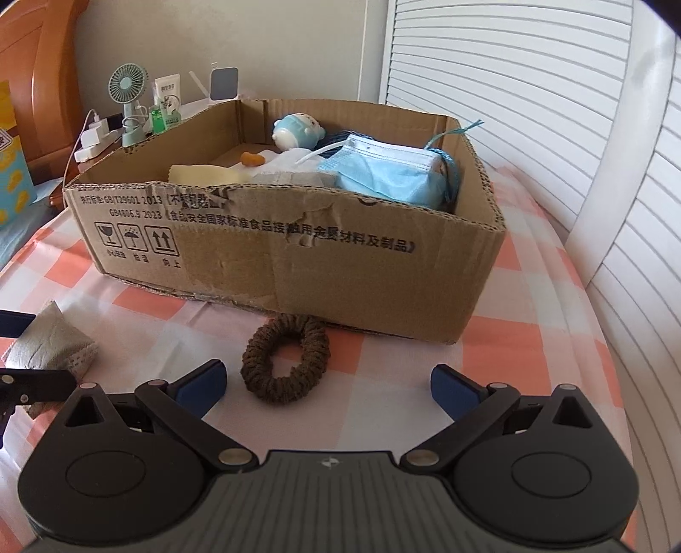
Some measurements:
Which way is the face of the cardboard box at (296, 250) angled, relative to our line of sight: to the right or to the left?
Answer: Left.
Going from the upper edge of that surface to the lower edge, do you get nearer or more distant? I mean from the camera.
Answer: More distant.
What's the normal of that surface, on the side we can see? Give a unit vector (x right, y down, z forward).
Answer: x=-0.20, y=0.65, z=-0.73
